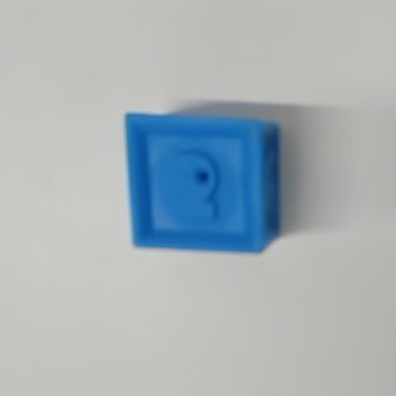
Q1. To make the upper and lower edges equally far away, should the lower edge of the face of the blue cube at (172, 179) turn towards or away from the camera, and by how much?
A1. turn it 3° towards the camera

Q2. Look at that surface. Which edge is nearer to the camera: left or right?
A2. the right edge

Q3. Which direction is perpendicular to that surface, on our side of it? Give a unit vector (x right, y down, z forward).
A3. (-0.22, 0.07, -0.97)

